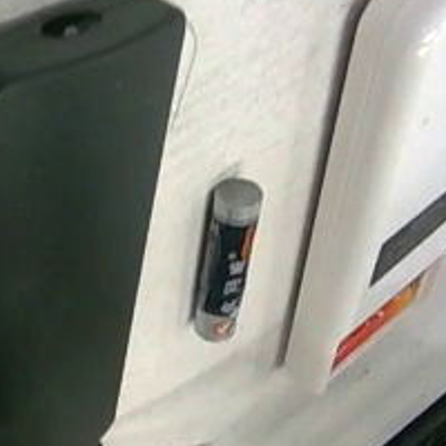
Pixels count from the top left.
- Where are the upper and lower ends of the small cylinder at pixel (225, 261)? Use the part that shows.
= (241, 177) and (210, 342)
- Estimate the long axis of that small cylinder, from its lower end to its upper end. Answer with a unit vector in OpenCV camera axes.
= (0.11, -0.74, -0.67)
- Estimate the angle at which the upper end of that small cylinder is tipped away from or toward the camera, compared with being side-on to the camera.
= Toward the camera by 44°
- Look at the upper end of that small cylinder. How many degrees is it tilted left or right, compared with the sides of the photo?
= Right by 11°
